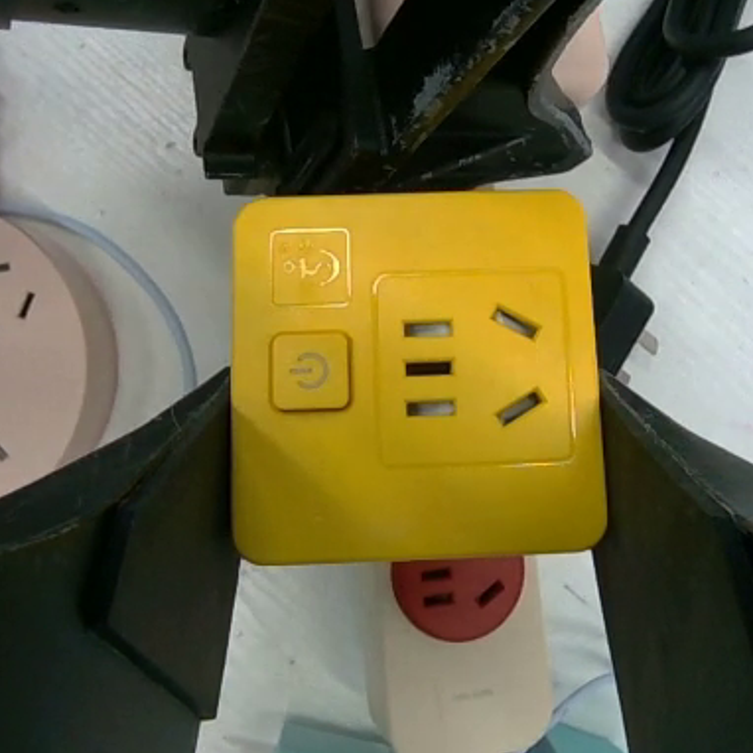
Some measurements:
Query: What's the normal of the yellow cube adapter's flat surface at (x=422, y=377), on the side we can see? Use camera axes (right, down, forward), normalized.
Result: x=-0.02, y=0.04, z=-1.00
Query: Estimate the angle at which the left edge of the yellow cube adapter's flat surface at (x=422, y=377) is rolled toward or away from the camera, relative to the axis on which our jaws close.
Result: 2 degrees toward.
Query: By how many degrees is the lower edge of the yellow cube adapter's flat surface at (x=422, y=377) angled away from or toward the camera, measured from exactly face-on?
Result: 3 degrees away.
